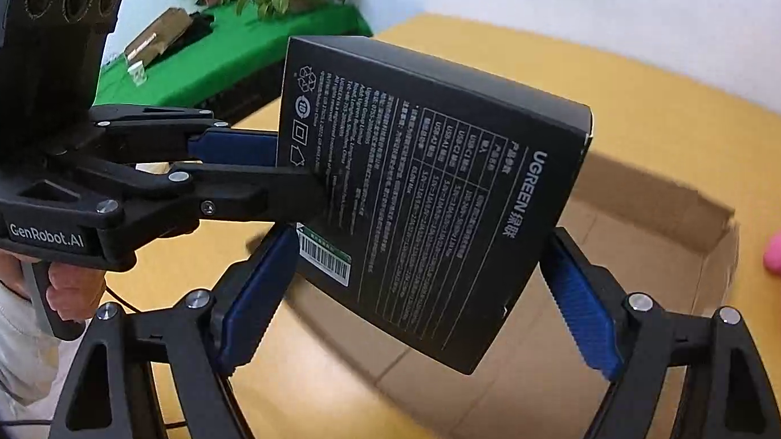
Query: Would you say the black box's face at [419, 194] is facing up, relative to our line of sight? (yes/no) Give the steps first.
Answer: Normal (right, down, forward): x=-0.45, y=0.39, z=-0.80
Result: no
